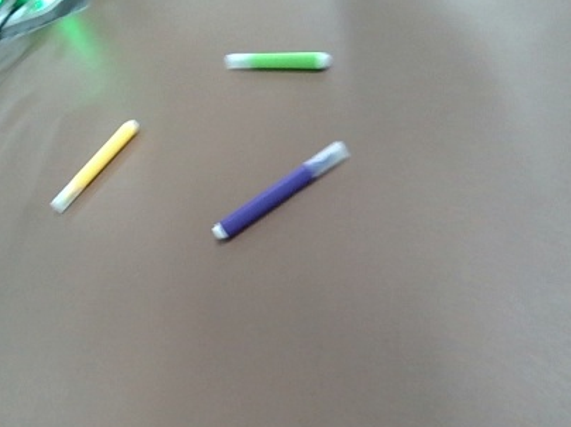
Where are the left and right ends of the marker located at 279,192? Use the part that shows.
215,236 and 345,146
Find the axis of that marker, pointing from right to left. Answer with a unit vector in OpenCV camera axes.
[-0.81, 0.56, -0.14]
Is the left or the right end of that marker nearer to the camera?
left
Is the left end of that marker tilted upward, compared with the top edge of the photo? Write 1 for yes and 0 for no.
0
